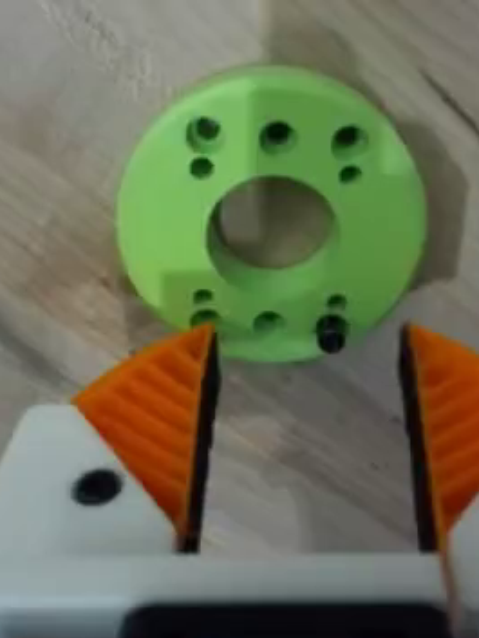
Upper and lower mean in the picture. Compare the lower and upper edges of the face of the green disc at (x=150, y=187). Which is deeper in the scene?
the lower edge
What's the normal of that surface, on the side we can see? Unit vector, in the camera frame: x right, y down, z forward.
[-0.05, 0.52, -0.85]
